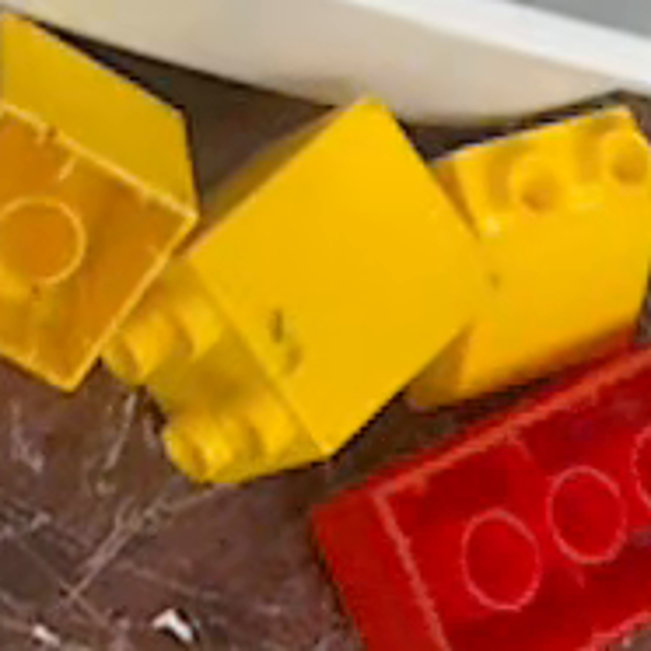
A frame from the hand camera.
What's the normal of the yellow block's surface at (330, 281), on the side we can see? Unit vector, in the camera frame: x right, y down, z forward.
[0.53, -0.17, -0.83]
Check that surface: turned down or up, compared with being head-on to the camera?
up
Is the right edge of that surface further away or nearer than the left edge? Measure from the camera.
further away
